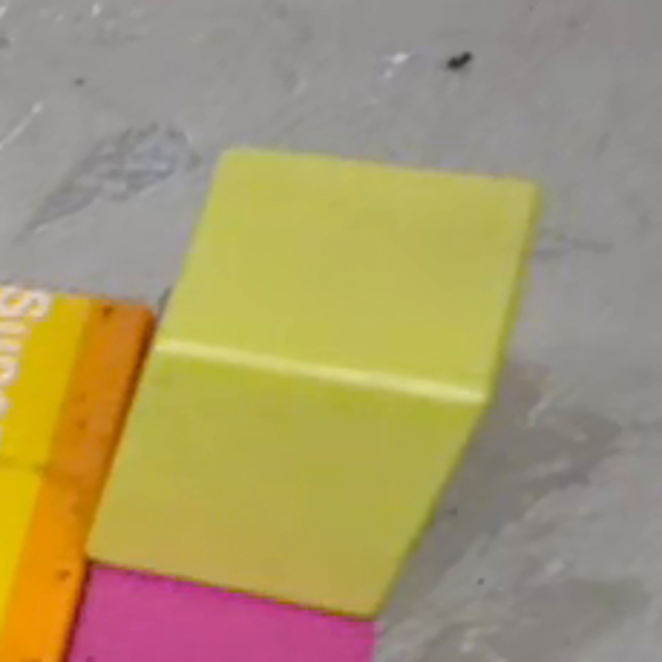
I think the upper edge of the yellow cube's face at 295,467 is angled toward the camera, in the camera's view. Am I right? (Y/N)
Y
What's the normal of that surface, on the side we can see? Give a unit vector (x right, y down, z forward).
(-0.12, 0.63, -0.77)
